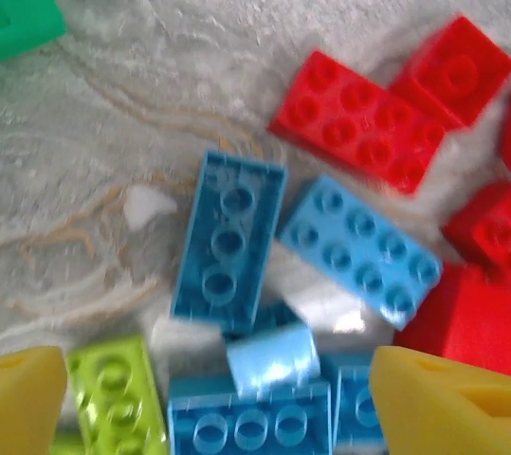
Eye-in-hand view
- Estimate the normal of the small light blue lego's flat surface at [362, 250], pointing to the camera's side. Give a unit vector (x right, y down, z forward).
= (0.19, 0.08, -0.98)
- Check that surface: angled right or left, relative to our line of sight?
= right
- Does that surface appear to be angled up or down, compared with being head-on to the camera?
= down
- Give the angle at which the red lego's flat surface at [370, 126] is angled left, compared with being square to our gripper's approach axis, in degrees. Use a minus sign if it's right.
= -4
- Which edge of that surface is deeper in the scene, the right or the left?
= right
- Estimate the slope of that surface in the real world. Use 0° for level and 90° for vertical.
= 2°
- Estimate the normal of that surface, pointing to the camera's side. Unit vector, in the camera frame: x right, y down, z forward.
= (0.17, 0.11, -0.98)
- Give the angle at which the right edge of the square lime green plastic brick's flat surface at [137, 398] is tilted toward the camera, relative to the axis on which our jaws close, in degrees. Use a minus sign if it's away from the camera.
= -5
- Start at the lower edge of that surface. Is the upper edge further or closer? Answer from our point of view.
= closer
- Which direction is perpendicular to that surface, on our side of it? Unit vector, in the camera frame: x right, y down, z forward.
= (0.19, 0.07, -0.98)
